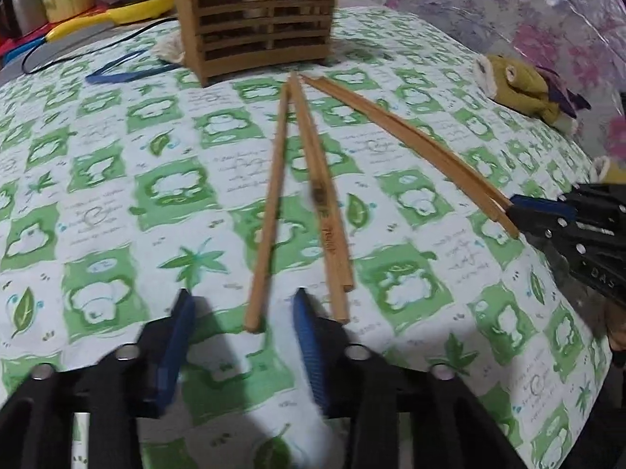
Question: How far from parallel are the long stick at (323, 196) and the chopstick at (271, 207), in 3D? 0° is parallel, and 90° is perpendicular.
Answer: 9°

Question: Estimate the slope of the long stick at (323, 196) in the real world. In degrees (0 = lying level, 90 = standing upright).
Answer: 1°

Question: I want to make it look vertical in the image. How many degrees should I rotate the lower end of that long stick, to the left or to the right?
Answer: turn it left by 12°

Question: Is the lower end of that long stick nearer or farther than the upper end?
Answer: nearer

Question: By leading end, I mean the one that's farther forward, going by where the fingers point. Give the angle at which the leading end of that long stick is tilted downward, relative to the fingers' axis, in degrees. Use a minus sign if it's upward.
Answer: -38

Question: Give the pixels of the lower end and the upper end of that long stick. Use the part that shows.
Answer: (345, 322) and (291, 73)

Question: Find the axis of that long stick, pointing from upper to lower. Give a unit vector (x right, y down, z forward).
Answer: x=0.13, y=0.83, z=-0.55

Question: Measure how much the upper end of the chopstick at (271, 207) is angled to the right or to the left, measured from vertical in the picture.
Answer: right by 8°

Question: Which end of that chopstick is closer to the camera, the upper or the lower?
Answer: lower

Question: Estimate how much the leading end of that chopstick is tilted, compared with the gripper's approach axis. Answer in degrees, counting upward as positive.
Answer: 39

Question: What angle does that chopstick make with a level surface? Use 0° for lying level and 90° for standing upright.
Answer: 0°

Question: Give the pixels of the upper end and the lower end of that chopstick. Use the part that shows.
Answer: (287, 83) and (252, 332)

